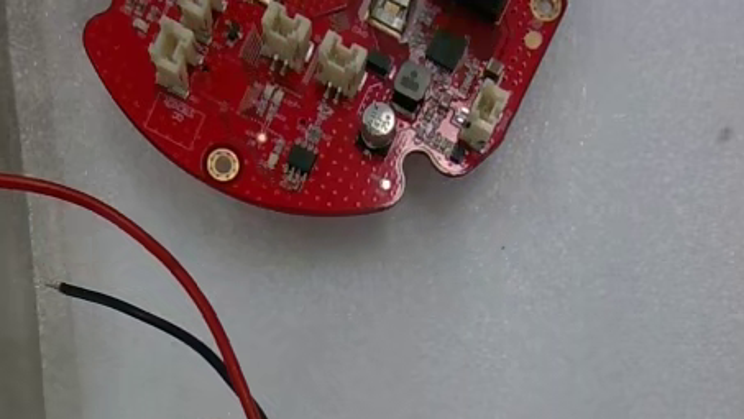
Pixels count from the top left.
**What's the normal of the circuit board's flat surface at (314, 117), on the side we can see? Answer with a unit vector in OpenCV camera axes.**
[0.05, -0.27, -0.96]

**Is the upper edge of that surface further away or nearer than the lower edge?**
Further away.

